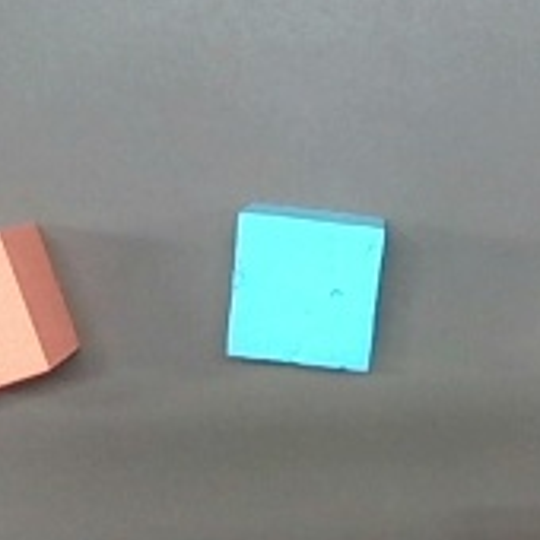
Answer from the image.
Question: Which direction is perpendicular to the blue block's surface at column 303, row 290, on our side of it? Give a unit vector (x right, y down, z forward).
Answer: (-0.02, 0.09, -1.00)

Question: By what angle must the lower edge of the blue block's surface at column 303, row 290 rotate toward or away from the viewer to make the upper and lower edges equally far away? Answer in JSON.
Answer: {"turn": "toward", "degrees": 6}

